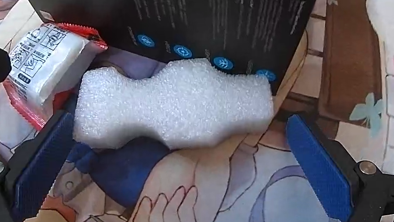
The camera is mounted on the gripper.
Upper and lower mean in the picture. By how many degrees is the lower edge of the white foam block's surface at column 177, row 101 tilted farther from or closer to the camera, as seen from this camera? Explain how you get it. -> Normal (right, down, forward): x=-0.02, y=-0.36, z=-0.93
Result: 23° closer to the camera.
